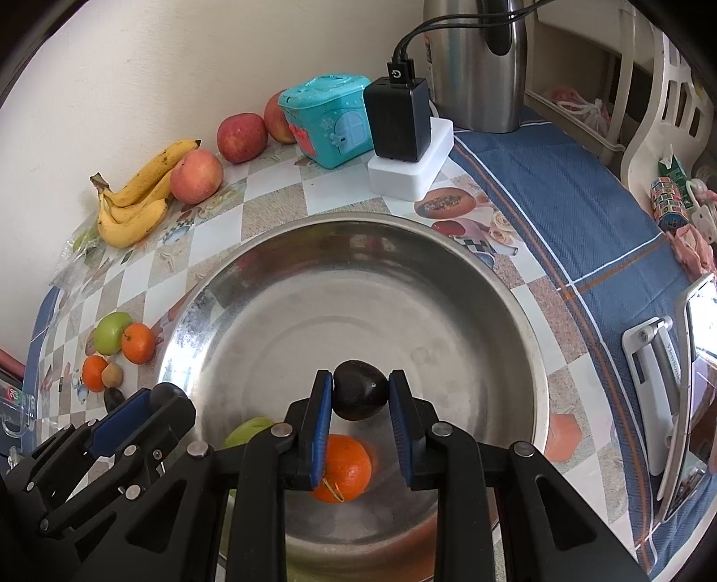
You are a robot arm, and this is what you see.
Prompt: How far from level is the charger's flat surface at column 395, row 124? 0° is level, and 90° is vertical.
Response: 88 degrees.

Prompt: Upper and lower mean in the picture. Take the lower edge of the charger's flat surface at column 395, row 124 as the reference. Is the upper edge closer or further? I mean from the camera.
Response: Closer.

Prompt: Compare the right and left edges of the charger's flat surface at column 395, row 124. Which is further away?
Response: Left.

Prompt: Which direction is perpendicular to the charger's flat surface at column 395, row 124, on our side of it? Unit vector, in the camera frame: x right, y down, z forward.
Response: x=-0.41, y=0.83, z=-0.37

